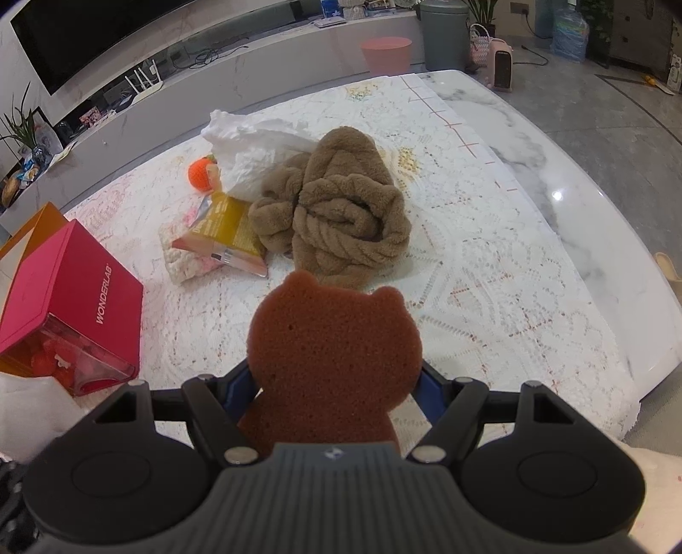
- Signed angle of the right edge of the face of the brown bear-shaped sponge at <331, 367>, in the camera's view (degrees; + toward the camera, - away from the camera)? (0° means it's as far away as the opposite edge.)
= 0
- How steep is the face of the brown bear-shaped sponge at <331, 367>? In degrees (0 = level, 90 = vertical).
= 21°
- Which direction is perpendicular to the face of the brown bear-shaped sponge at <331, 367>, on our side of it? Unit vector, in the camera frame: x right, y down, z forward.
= x=0.03, y=-0.27, z=-0.96
